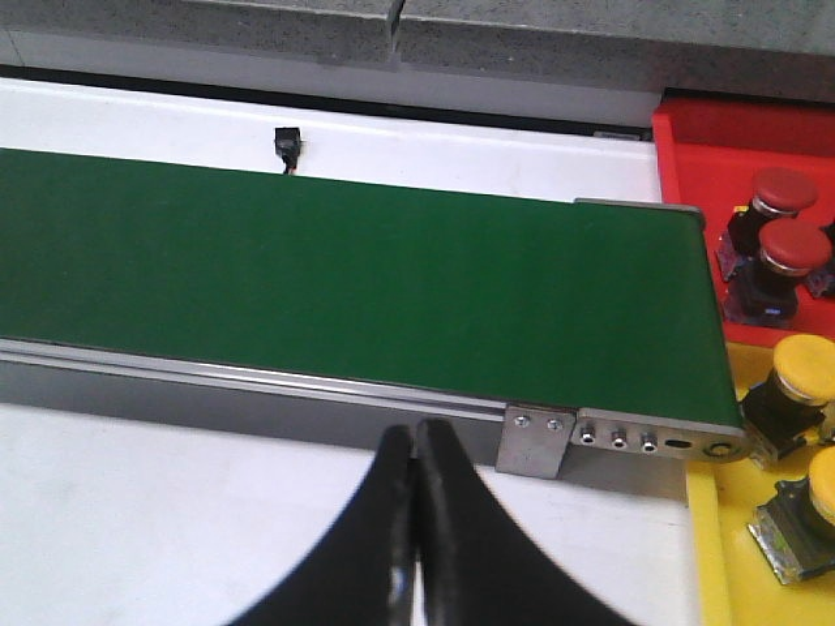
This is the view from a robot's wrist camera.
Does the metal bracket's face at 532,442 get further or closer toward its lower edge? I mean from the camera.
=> further
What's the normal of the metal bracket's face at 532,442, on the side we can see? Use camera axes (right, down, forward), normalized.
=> (-0.16, 0.75, -0.64)
